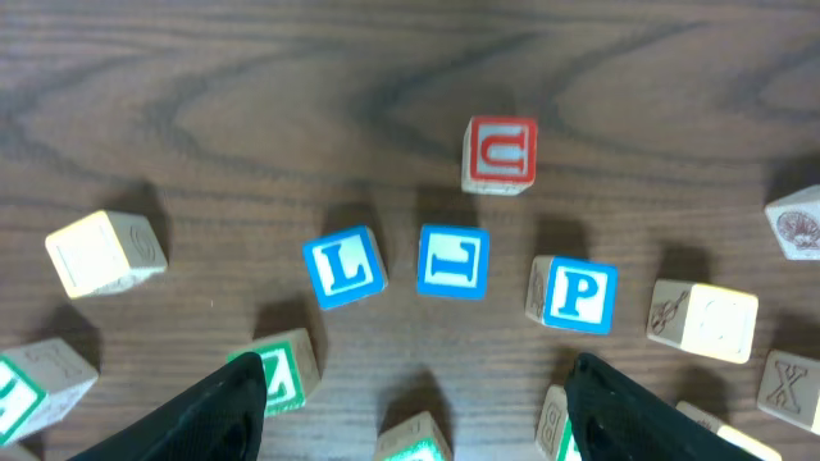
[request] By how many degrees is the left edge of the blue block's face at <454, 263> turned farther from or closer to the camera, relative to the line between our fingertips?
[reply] 0°
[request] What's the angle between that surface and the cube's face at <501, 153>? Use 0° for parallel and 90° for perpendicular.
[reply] 1°
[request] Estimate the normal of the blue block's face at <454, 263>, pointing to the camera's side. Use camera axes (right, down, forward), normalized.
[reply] (-0.01, -0.07, -1.00)
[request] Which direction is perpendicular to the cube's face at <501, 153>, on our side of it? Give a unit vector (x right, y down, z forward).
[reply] (-0.01, -0.06, -1.00)
